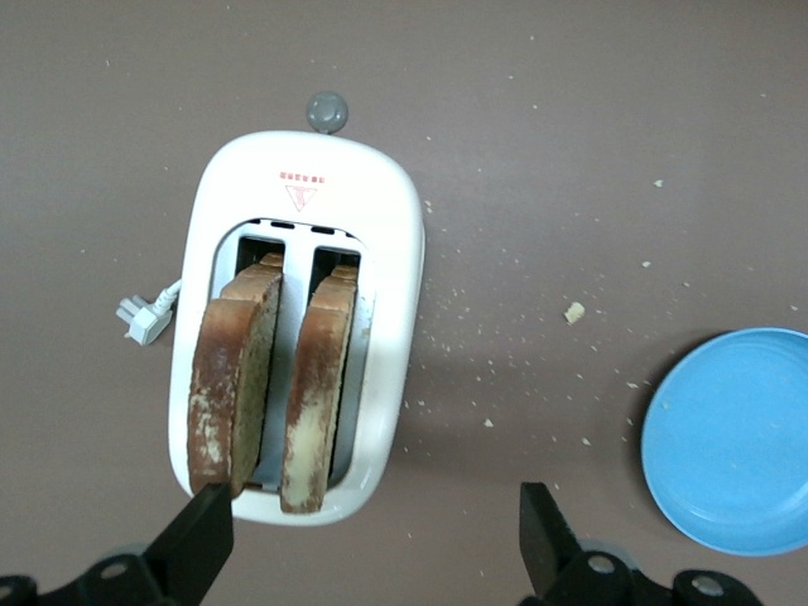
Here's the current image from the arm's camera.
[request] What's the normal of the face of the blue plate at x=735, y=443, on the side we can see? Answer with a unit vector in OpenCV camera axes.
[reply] x=0.00, y=0.08, z=-1.00
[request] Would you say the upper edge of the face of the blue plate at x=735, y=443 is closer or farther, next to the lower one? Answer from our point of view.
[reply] closer
